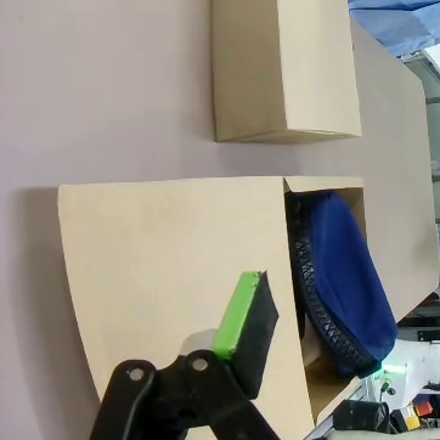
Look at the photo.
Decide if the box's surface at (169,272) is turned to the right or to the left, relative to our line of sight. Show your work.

Normal (right, down, forward): x=0.60, y=-0.04, z=-0.80
Result: to the right

